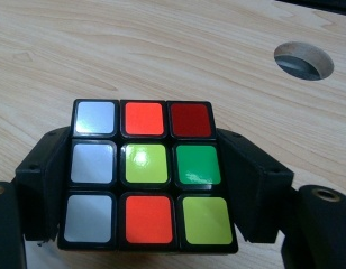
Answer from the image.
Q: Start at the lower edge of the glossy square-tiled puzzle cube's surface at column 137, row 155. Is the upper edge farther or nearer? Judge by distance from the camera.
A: farther
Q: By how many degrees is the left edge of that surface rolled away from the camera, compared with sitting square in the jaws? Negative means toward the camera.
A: 2
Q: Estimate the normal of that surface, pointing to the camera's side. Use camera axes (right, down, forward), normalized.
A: [0.18, -0.46, -0.87]
